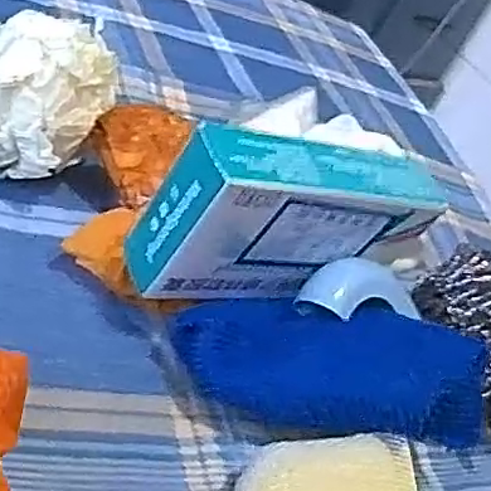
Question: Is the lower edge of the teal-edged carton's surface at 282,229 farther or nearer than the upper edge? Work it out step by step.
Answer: Normal (right, down, forward): (0.39, 0.73, -0.56)
Result: Farther

